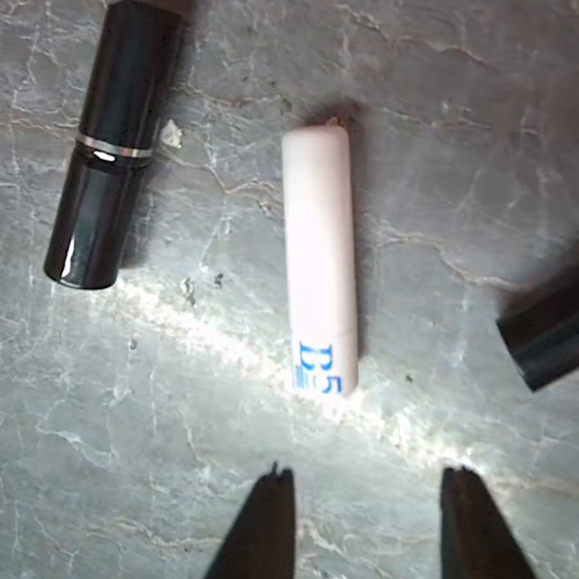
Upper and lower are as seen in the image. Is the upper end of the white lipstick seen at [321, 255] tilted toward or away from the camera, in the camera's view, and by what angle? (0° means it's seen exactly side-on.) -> 6 deg toward the camera.
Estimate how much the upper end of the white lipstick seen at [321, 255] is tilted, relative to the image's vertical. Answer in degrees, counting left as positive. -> 3
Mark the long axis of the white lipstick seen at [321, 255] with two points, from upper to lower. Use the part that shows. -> [315, 119] and [329, 398]
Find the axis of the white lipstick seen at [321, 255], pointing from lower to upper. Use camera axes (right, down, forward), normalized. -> [-0.06, -0.99, -0.14]
